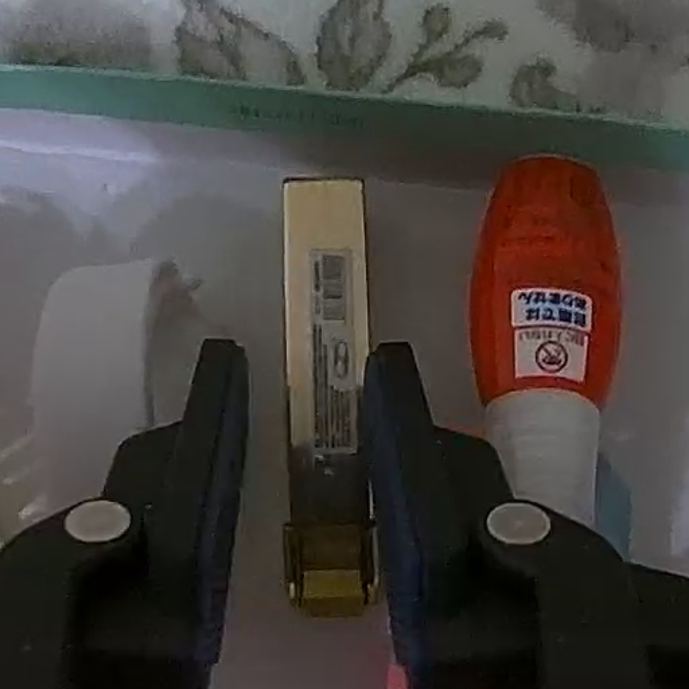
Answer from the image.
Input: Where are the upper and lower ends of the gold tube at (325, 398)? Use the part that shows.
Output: (322, 177) and (326, 617)
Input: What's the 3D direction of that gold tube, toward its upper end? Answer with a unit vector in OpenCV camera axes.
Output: [-0.02, -0.99, 0.16]
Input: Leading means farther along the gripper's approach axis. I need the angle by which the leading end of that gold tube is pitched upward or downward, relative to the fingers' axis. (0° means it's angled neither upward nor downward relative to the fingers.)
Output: up by 52°
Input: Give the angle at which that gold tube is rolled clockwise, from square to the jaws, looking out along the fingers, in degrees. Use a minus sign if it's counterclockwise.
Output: 0
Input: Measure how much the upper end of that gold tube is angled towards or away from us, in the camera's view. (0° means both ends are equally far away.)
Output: away by 6°
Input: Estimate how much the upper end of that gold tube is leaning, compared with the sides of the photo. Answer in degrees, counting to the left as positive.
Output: 1
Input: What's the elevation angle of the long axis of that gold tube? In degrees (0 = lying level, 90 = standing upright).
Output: 1°
